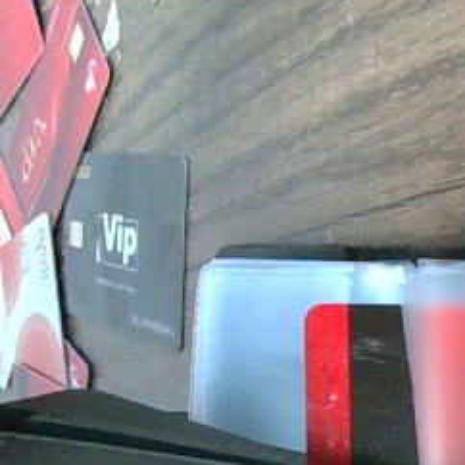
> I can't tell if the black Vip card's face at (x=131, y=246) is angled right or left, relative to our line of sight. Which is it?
left
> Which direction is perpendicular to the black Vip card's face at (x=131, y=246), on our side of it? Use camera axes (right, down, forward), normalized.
x=-0.89, y=-0.04, z=-0.46
